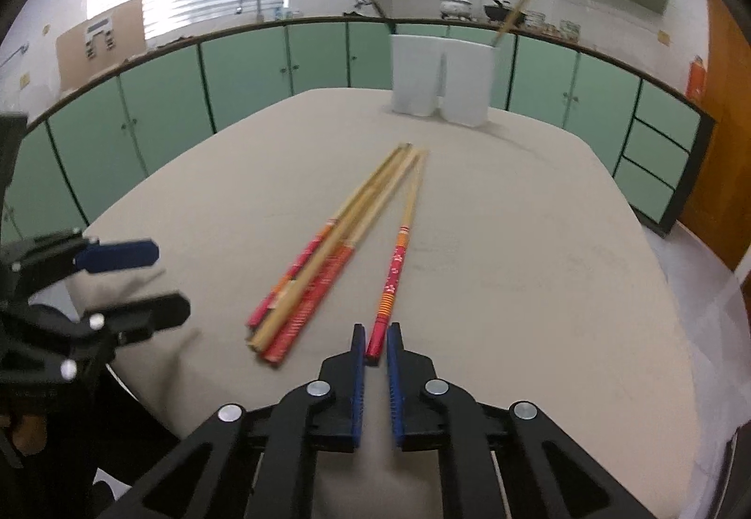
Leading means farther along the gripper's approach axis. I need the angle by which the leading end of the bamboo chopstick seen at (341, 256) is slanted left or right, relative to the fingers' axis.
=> 24 degrees right
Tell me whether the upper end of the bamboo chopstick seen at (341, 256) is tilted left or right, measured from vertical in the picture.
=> Right
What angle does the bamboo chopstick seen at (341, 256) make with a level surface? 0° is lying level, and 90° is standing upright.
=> 1 degree
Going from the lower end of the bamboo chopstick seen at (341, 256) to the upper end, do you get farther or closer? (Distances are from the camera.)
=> Farther
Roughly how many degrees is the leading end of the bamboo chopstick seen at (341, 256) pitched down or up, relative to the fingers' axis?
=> 29 degrees up
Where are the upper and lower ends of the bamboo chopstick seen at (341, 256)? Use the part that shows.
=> (417, 151) and (269, 363)
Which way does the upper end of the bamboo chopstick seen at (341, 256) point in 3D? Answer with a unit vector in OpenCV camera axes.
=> [0.37, -0.64, 0.67]
